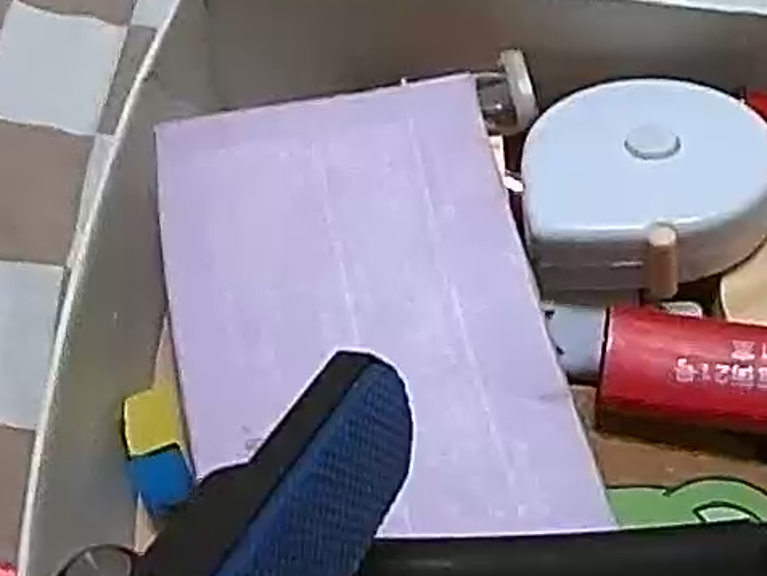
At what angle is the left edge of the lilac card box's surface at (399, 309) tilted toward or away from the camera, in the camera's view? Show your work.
Normal (right, down, forward): (-0.09, -0.44, -0.89)
Result: away by 5 degrees
